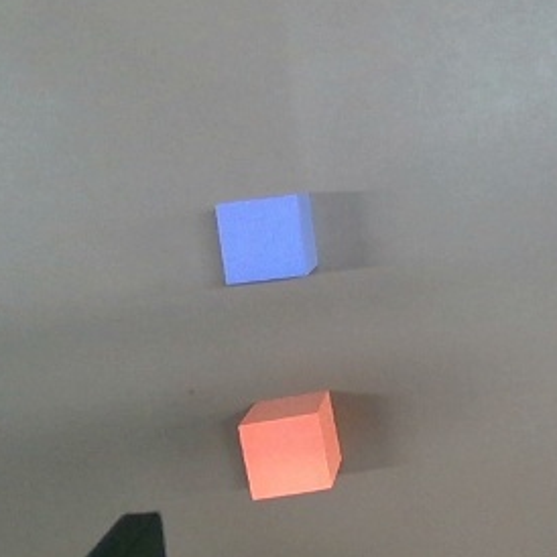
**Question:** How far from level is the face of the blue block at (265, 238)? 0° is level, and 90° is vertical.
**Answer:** 3°

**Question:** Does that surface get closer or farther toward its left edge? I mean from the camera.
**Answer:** farther

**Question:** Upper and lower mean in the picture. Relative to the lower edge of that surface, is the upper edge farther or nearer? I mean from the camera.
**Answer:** nearer

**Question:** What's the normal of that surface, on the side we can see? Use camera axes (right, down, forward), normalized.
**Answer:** [-0.21, 0.21, -0.96]

